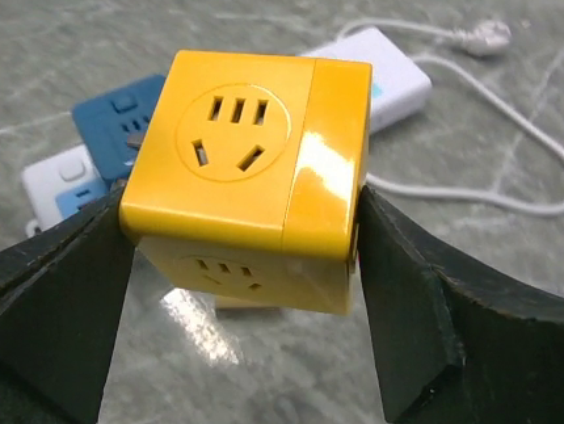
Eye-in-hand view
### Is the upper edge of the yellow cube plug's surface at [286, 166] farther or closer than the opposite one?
farther

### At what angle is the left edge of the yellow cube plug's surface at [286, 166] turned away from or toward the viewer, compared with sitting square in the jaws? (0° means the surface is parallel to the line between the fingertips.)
6 deg away

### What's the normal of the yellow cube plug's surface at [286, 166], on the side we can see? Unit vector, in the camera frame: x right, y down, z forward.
[-0.08, -0.42, -0.90]

